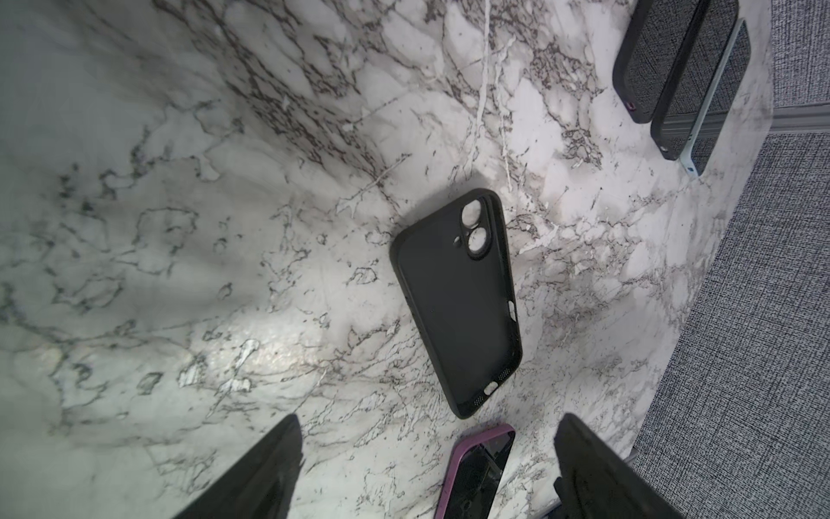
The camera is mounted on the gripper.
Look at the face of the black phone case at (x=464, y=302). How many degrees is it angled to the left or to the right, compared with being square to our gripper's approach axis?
34 deg right.
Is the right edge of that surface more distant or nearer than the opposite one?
More distant.
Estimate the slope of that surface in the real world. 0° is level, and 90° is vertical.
0 deg.
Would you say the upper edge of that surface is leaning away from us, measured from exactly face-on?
No.
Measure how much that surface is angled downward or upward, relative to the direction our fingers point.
7 deg up.
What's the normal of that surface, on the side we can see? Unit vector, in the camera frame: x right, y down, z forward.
x=0.53, y=0.27, z=-0.80
